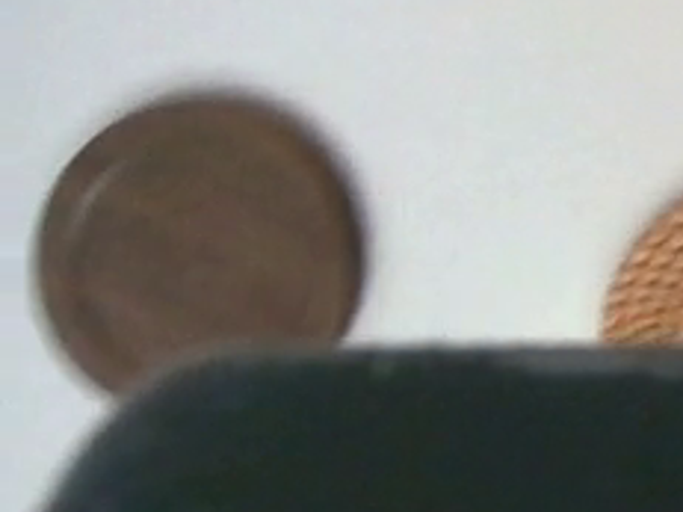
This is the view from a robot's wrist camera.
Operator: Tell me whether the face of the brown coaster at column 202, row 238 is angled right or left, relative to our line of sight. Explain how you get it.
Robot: Normal (right, down, forward): [-0.59, 0.17, -0.79]
Result: left
